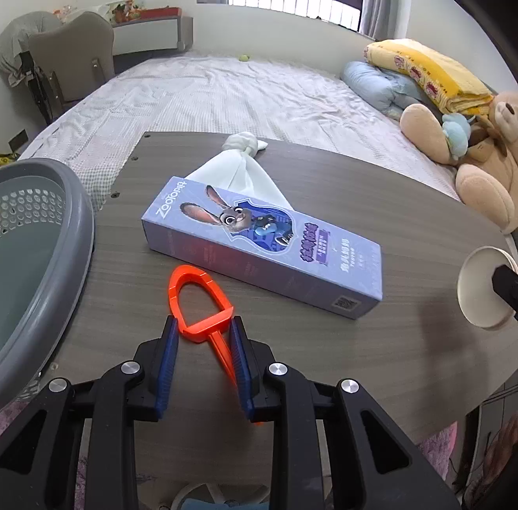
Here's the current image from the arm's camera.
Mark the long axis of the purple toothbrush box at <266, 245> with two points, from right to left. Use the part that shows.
<383, 294> and <146, 203>

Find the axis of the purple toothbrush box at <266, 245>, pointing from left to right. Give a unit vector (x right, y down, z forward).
(0.93, 0.36, 0.00)

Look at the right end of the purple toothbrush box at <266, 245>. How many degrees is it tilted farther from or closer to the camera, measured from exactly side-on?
farther by 1°

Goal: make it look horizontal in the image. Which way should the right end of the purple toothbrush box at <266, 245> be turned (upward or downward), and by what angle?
turn it up by 21°

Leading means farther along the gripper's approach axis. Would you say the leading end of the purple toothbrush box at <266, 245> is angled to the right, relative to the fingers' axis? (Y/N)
N

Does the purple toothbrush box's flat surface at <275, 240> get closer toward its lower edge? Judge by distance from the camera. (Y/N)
Y

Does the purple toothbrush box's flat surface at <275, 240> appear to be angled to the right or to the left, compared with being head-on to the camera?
right

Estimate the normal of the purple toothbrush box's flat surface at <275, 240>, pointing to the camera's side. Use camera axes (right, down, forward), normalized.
(0.20, -0.55, -0.81)

